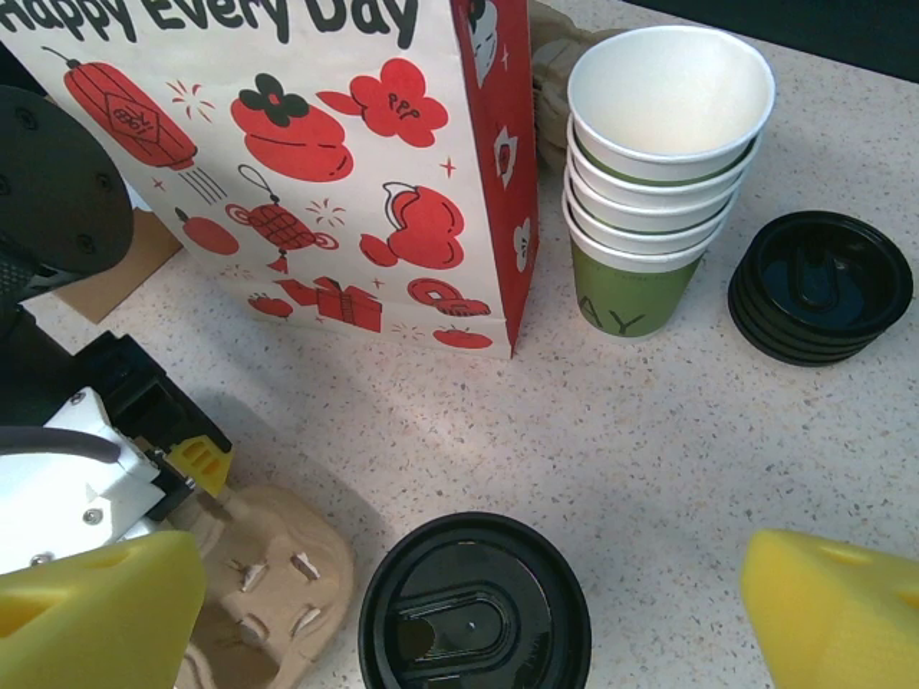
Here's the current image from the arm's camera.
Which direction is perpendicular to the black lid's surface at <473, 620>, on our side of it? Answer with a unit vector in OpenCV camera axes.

[-0.13, -0.45, -0.88]

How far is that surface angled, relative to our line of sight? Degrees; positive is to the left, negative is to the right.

6

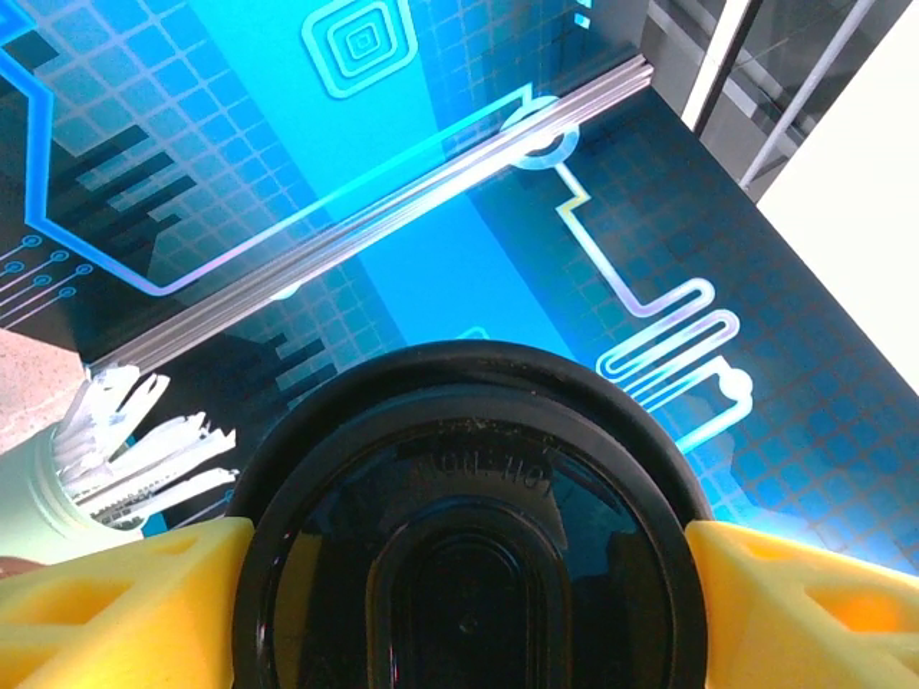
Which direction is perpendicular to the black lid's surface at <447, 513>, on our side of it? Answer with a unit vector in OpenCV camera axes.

[0.02, -0.10, -0.99]

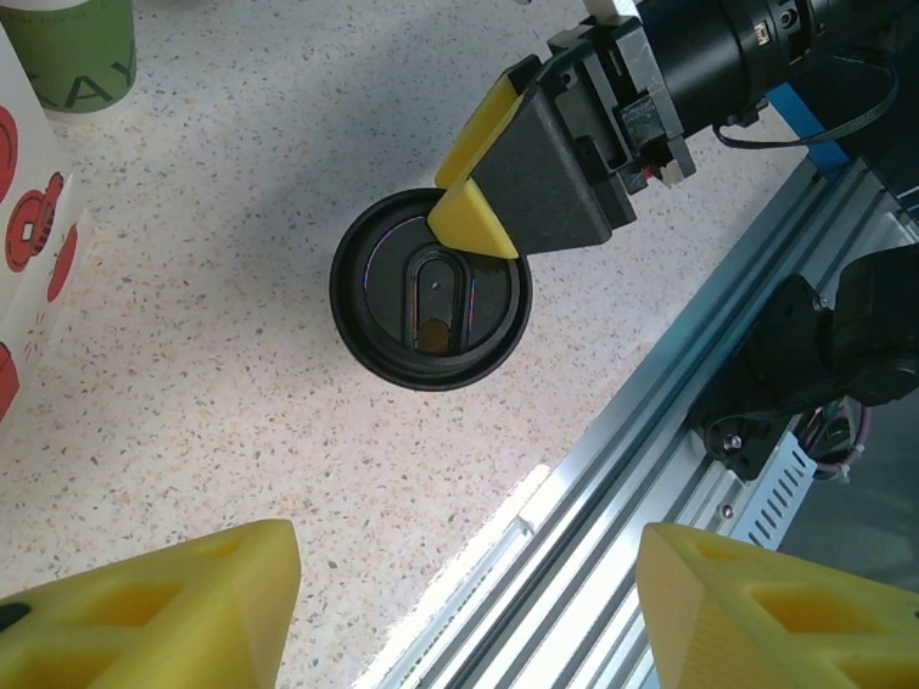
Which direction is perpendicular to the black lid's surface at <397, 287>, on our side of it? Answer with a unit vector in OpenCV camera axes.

[0.22, -0.12, -0.97]

